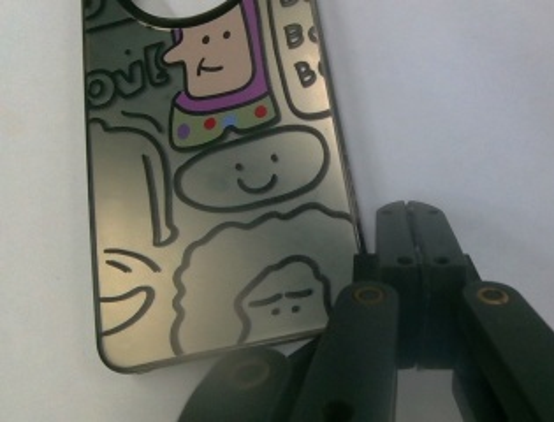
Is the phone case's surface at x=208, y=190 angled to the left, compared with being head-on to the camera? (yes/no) Yes.
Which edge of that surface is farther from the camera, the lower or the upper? Upper.
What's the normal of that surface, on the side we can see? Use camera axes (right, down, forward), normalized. (-0.33, -0.12, -0.94)
